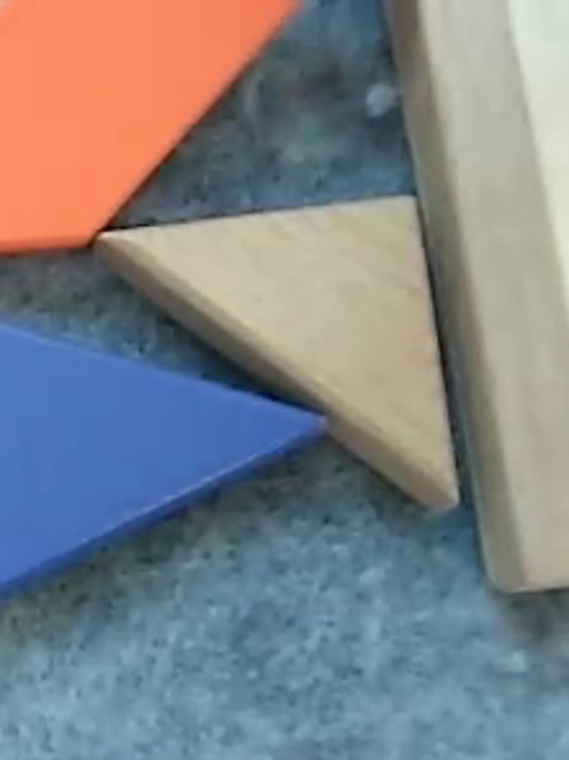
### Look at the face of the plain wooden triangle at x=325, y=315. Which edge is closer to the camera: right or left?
Left.

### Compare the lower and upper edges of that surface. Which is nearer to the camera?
Lower.

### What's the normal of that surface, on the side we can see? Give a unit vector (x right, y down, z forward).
[0.22, -0.28, -0.94]

